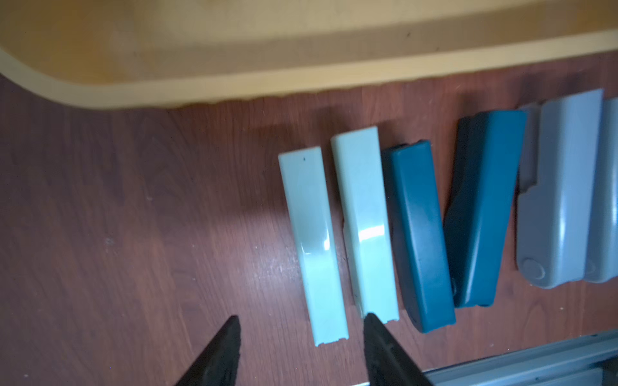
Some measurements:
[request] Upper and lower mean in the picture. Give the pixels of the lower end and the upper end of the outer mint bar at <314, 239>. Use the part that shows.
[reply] <333, 343> and <297, 150>
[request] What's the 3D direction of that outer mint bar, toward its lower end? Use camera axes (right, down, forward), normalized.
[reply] (0.19, 0.96, 0.20)
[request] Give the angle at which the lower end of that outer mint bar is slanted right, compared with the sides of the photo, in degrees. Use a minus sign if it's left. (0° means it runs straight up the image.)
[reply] 10
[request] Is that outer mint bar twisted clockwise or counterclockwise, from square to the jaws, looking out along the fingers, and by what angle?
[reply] 11 degrees counterclockwise.
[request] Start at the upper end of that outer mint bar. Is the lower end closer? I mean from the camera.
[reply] No.
